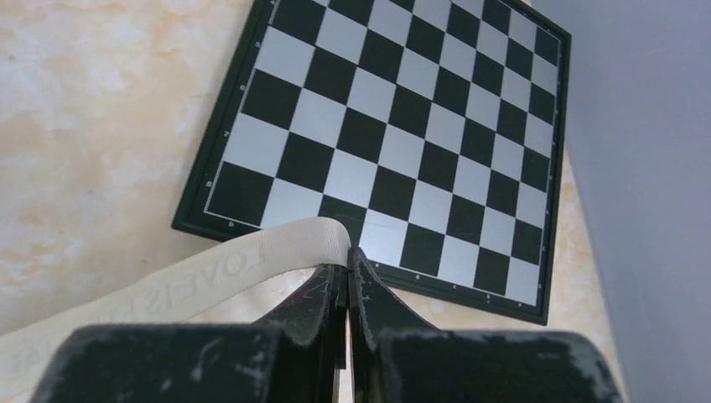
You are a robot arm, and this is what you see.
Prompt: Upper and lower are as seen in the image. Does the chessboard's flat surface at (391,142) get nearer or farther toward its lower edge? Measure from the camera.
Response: nearer

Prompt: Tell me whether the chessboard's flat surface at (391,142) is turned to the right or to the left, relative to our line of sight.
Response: right

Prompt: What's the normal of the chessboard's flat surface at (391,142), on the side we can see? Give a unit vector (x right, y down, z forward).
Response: (0.39, -0.15, -0.91)

